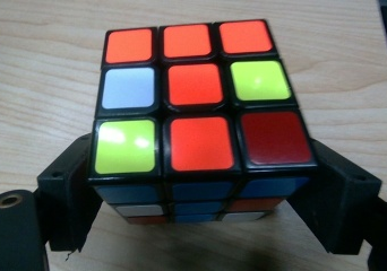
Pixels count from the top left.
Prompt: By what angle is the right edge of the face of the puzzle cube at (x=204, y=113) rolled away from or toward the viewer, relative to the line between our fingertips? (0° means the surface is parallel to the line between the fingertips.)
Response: 4° toward the viewer

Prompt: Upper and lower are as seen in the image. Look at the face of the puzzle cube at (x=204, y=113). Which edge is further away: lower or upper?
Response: The upper edge

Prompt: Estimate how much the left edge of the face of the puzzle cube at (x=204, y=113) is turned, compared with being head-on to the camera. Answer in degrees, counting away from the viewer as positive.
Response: -5

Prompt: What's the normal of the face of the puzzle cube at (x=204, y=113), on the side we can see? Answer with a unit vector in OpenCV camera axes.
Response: x=0.04, y=-0.48, z=-0.87

